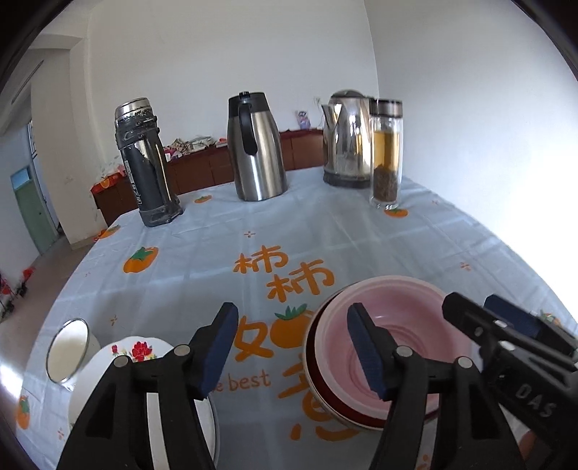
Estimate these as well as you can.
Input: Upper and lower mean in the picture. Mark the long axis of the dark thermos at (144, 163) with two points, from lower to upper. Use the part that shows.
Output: (165, 224) and (130, 100)
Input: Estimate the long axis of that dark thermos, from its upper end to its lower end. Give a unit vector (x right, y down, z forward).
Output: x=0.14, y=0.86, z=0.49
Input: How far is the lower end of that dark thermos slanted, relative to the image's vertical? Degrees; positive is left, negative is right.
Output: -16
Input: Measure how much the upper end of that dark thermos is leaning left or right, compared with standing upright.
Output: 0 degrees.
